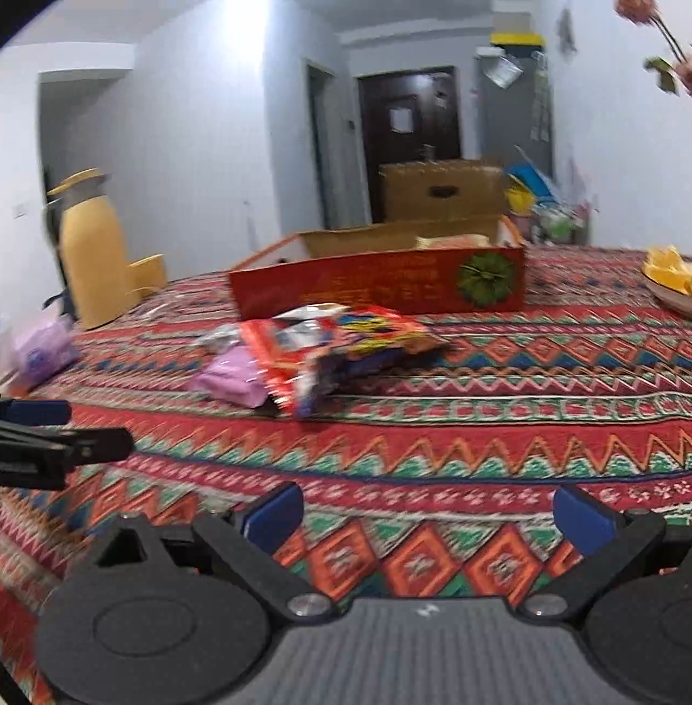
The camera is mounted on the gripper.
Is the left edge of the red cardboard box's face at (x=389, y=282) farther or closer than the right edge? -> farther
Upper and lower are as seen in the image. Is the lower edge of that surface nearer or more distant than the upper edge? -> more distant
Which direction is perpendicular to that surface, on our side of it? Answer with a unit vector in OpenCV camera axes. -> x=-0.25, y=0.50, z=-0.83
